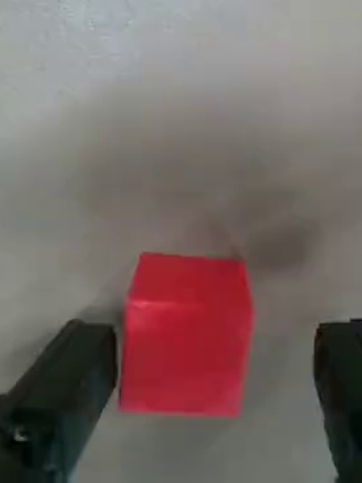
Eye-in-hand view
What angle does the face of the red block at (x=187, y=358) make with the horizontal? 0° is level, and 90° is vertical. 1°.
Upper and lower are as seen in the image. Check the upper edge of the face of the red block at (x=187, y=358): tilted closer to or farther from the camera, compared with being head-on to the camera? Closer.
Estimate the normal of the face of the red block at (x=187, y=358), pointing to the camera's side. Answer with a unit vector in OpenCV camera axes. (-0.05, 0.34, -0.94)
